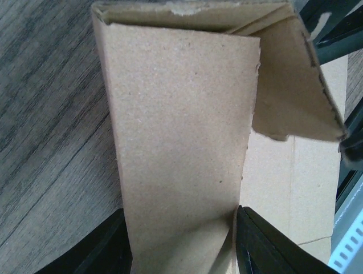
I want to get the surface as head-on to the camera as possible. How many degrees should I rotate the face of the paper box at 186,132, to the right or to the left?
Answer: Turn it 31° to the left.
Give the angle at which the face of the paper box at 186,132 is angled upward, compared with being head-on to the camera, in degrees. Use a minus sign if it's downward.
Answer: -15
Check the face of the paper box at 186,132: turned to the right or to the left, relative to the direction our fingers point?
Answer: To the right.
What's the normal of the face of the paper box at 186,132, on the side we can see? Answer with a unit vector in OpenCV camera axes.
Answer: (0.48, 0.24, -0.84)
